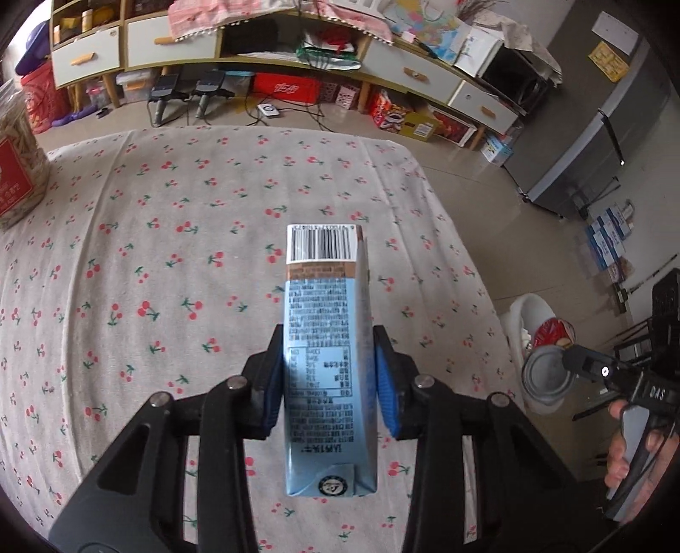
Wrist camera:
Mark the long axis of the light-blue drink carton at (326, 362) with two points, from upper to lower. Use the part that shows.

(326, 223) and (327, 498)

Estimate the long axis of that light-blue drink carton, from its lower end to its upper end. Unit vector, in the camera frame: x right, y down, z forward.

[-0.02, -0.92, 0.39]

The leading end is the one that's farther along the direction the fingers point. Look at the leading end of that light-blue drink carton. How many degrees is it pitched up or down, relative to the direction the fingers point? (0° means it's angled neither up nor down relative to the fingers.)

50 degrees up

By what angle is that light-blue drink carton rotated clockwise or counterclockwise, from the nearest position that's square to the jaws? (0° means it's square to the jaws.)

0 degrees

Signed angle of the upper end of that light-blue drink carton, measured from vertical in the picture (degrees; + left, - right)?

0

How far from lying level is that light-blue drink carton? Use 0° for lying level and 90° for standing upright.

3 degrees

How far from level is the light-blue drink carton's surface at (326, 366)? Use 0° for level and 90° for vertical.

17 degrees

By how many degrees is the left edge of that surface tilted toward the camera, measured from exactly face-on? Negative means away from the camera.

0

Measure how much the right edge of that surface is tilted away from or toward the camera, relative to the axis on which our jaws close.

1 degree toward the camera

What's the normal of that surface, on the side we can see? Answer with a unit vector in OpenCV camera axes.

[0.04, -0.39, -0.92]

